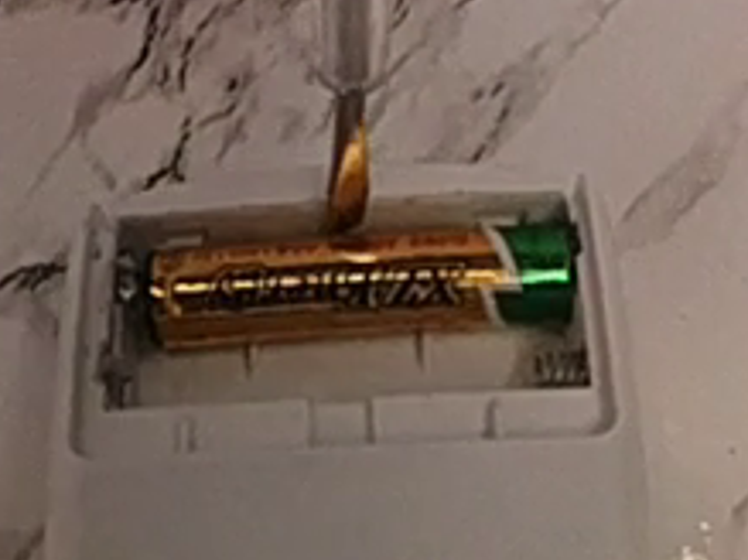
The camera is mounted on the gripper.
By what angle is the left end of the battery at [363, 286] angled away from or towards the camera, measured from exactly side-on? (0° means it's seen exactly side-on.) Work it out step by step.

Ends: left [147, 304]; right [580, 275]
Axis, right to left (right, down, forward): x=-1.00, y=0.07, z=-0.01
Result: 0°

